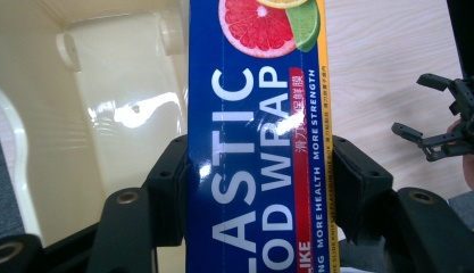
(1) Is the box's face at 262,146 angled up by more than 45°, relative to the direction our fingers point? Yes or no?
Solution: no
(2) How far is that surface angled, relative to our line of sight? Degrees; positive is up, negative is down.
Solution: 6
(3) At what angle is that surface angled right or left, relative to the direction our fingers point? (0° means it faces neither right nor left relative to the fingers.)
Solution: right by 2°
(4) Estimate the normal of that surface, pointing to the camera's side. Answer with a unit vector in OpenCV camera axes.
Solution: (0.05, -0.14, -0.99)
